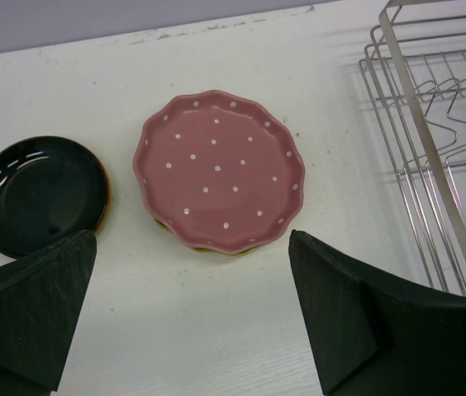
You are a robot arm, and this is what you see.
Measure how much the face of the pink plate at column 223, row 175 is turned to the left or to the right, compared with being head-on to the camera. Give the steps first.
Normal (right, down, forward): x=0.28, y=-0.29, z=-0.91
Result: 16 degrees right
